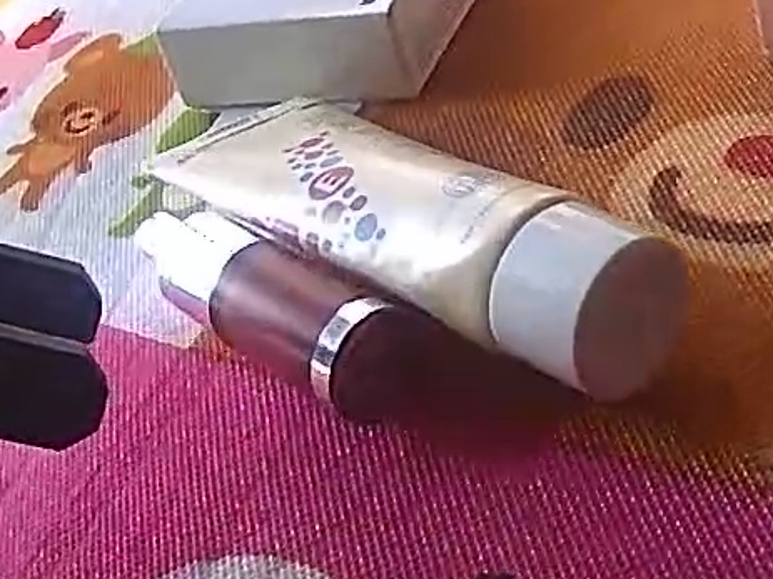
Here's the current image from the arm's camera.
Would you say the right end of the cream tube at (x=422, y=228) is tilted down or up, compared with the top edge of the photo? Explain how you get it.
Ends: right (x=676, y=338); left (x=170, y=115)
Result: down
